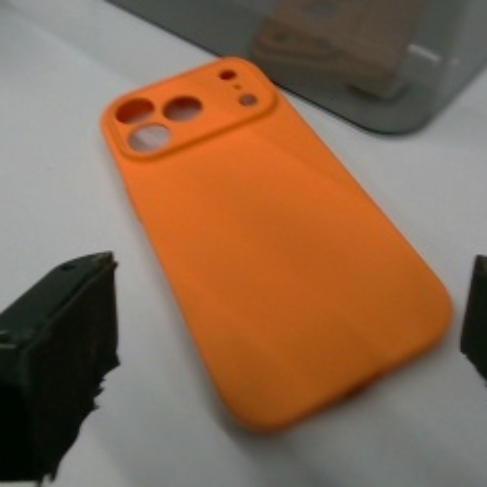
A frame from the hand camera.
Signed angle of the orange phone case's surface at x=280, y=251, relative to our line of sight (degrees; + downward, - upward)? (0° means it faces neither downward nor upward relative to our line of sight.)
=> -31
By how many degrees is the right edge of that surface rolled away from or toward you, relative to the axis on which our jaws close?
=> Toward by 5 degrees.
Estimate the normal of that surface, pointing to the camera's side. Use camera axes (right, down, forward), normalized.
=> (-0.09, -0.53, -0.84)
